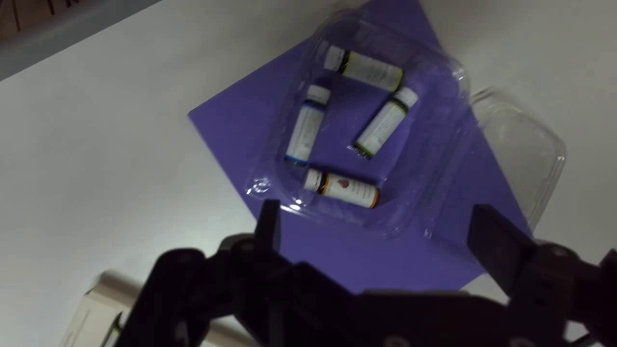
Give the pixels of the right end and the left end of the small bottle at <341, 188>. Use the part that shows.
<377, 198> and <305, 178>
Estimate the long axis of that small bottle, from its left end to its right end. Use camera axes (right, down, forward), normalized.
[0.96, 0.28, 0.10]
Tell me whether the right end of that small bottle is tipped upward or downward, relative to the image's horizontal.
downward
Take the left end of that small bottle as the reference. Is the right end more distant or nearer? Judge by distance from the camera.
more distant
